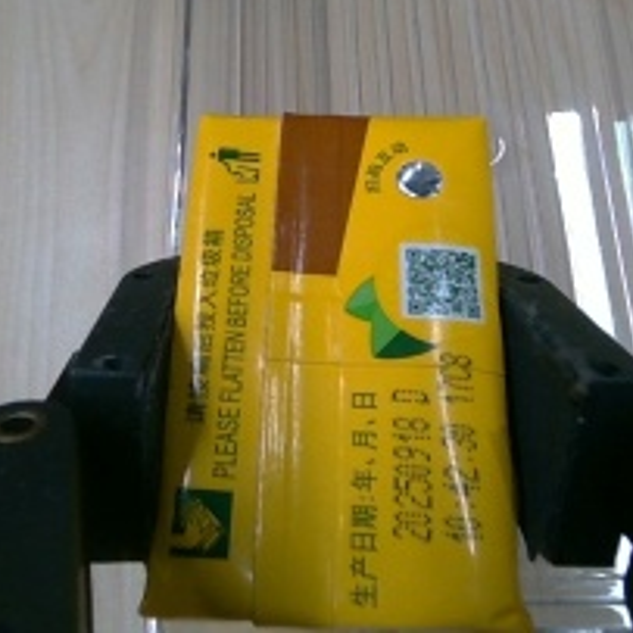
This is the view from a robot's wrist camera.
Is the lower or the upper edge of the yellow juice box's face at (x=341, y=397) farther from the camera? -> the upper edge
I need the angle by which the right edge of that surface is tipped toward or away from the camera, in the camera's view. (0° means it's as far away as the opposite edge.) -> away from the camera by 8°
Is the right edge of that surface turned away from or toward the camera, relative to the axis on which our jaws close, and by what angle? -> away from the camera by 1°
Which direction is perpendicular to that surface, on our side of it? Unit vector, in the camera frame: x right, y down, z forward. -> [0.09, -0.27, -0.96]
